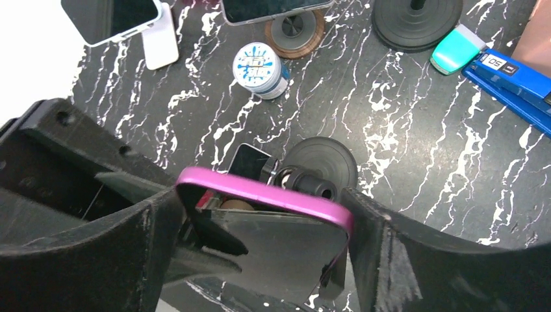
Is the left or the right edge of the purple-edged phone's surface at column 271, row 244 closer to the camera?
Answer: Right.
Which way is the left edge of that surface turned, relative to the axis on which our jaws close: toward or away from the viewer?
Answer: Away.
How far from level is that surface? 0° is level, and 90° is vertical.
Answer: 46°.
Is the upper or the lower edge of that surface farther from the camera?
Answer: Lower.
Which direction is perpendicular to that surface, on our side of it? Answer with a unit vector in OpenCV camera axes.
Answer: x=-0.21, y=0.70, z=-0.68
